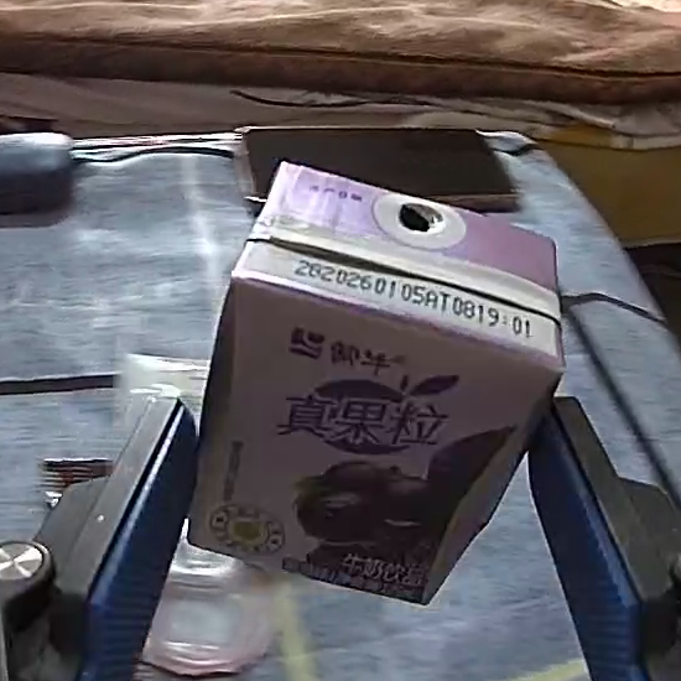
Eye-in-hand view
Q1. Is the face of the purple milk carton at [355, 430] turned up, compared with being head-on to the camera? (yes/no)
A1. No.

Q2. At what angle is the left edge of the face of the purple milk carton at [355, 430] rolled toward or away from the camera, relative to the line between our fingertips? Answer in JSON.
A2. {"direction": "away", "degrees": 8}

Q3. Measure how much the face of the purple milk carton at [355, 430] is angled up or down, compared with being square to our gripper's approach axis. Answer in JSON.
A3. {"direction": "down", "degrees": 14}

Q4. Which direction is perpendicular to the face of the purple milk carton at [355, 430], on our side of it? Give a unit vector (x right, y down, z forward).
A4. (-0.15, 0.62, -0.77)

